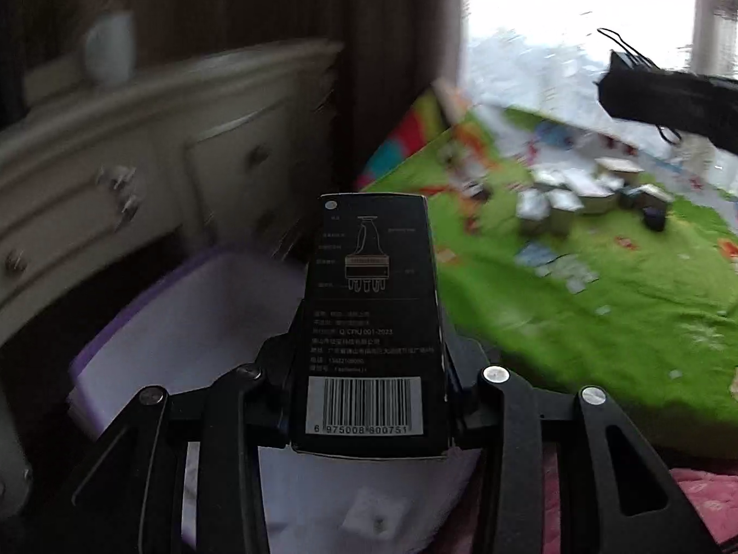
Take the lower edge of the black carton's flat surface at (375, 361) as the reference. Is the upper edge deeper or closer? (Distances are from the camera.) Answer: Deeper
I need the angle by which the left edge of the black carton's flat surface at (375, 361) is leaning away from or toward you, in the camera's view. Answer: 0 deg
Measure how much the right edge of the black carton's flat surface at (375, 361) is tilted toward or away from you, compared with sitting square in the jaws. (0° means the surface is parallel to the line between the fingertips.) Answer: Toward by 2 deg
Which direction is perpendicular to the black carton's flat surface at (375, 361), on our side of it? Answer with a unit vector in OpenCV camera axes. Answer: [-0.02, -0.53, -0.85]
